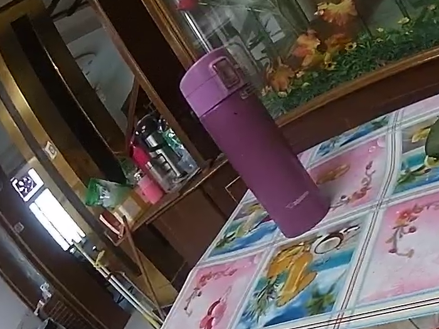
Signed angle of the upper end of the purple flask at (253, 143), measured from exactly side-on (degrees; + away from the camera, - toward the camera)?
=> -11
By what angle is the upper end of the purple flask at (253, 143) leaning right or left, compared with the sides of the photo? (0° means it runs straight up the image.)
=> 34° left
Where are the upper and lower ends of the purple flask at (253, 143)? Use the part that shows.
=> (199, 59) and (311, 228)
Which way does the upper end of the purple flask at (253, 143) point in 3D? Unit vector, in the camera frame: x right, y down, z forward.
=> (-0.60, -0.78, -0.17)
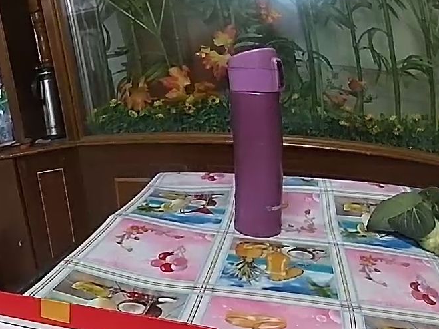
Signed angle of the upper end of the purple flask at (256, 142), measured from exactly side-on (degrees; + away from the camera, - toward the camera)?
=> -10
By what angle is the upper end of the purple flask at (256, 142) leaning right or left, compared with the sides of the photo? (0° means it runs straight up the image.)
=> 3° left
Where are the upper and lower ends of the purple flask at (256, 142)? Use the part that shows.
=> (247, 47) and (256, 237)
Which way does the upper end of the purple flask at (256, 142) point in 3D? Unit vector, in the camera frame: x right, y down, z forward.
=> (-0.02, -0.97, -0.22)
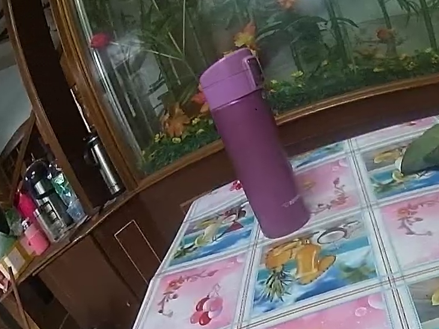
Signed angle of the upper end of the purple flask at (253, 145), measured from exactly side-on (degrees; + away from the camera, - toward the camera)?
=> -14
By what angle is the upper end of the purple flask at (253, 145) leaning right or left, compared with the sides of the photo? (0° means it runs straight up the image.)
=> 21° left
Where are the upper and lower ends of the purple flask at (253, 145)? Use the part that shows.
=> (221, 56) and (288, 234)
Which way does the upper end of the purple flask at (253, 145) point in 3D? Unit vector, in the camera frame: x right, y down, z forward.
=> (-0.42, -0.88, -0.23)
